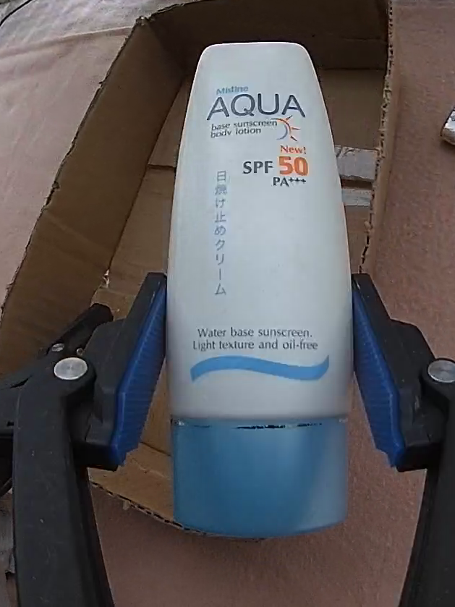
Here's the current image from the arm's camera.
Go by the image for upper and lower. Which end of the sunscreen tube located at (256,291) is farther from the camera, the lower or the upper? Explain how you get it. Ends: upper (251,42); lower (262,537)
Axis, lower to upper (right, down, forward): x=0.00, y=-0.99, z=0.16
Result: the upper end
